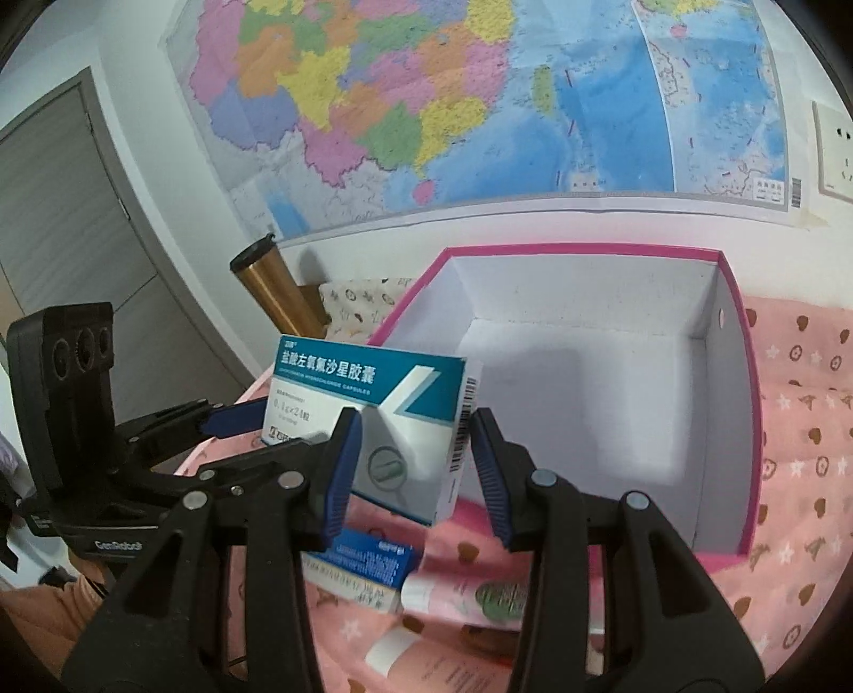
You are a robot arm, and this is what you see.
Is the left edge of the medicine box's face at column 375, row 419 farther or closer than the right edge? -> farther
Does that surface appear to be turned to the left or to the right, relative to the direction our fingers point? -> to the left
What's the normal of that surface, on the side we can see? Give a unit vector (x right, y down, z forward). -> x=-0.49, y=-0.23, z=-0.84
